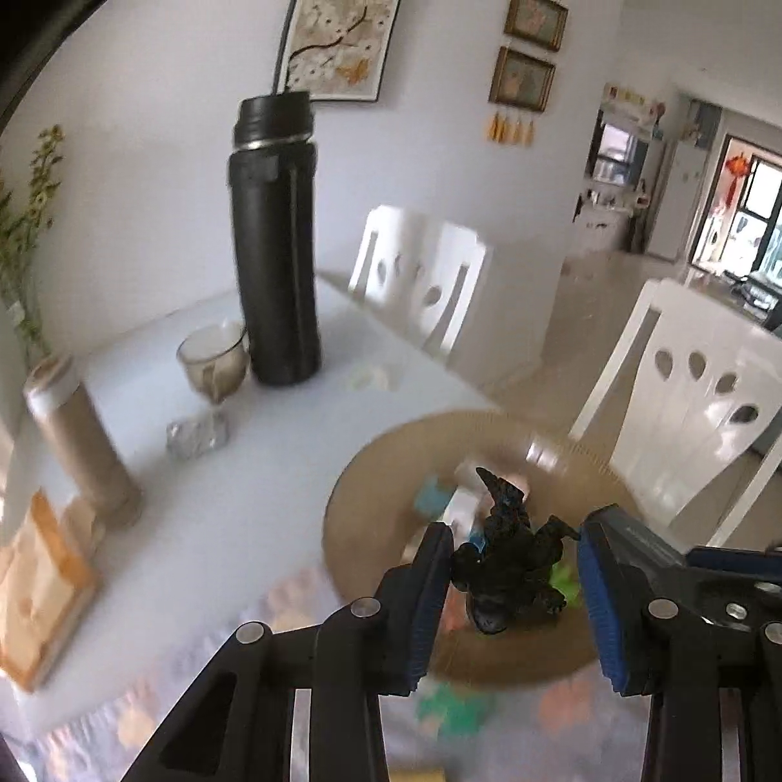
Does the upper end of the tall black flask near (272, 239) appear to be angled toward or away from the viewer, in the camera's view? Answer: Toward the viewer.
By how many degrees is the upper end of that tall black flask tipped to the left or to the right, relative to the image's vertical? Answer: To the left by 4 degrees.
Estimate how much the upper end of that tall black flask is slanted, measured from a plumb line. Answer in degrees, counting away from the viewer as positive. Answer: 2
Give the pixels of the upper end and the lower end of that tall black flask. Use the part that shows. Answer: (273, 93) and (294, 385)
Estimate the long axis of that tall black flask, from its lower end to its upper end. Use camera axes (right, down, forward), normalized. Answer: [-0.06, -0.81, -0.58]
